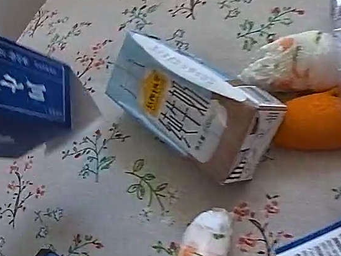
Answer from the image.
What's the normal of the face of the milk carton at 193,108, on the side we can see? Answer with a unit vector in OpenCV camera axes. x=-0.71, y=0.01, z=-0.70
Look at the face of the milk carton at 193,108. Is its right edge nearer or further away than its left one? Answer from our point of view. nearer
